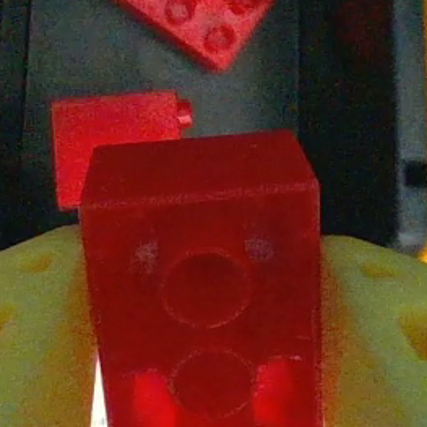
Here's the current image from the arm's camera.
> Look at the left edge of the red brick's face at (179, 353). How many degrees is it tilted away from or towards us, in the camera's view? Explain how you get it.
Normal (right, down, forward): [0.08, 0.47, -0.88]
Result: 2° towards us
